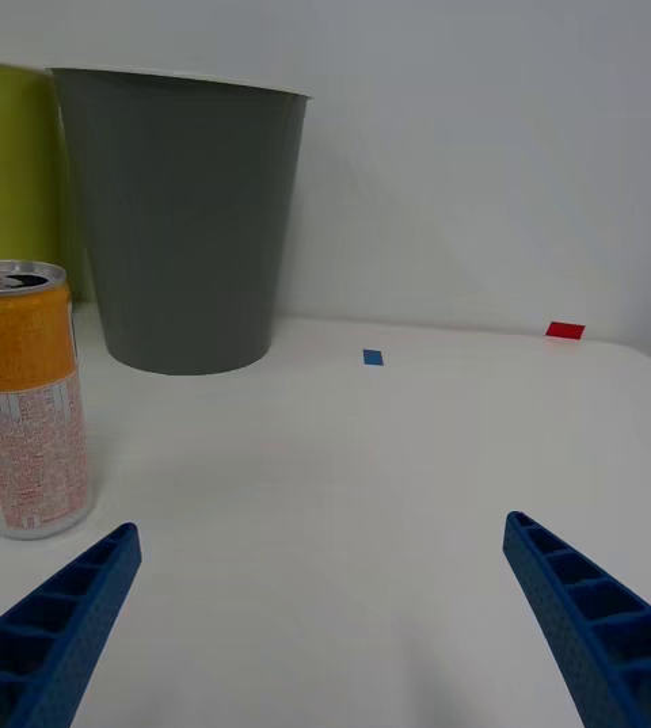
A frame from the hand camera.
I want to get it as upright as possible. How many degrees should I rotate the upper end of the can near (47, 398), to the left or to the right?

Turn it left by 4°.

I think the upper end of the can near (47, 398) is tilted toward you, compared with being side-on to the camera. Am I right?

Yes.

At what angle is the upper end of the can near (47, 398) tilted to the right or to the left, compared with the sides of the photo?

Left by 3°.

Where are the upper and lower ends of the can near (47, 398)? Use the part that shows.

(41, 262) and (54, 535)

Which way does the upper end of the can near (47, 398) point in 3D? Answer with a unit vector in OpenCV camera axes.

(0.15, -0.93, -0.33)

